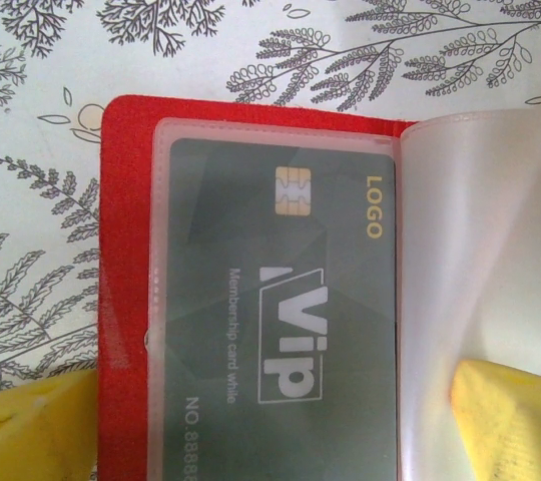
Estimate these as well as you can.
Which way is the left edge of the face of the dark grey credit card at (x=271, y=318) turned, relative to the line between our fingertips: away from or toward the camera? toward the camera
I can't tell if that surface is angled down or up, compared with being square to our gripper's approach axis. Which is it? up
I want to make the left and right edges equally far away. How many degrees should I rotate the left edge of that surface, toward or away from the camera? turn it away from the camera by 12°
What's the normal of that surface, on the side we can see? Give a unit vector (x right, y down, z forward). [0.20, -0.07, -0.98]
